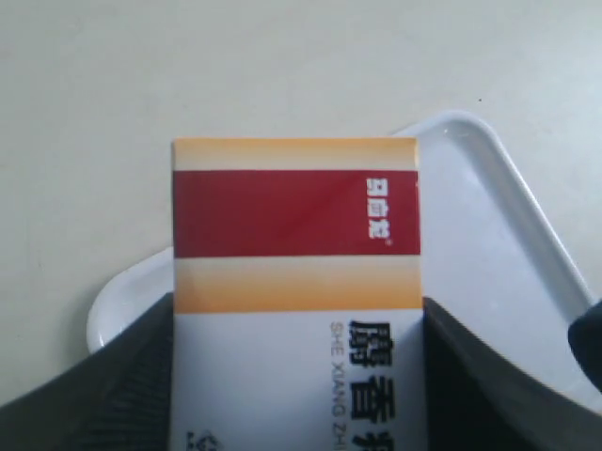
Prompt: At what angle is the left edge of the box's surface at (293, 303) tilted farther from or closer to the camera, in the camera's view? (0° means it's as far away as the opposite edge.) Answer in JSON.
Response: {"direction": "closer", "degrees": 3}

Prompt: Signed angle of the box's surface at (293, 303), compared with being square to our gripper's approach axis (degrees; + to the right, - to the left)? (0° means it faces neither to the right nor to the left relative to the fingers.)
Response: 5

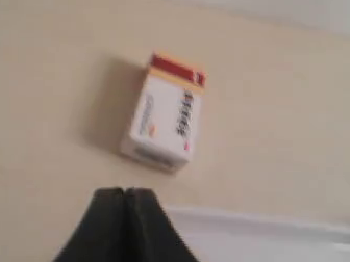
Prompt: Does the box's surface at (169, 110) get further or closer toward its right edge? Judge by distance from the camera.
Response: further

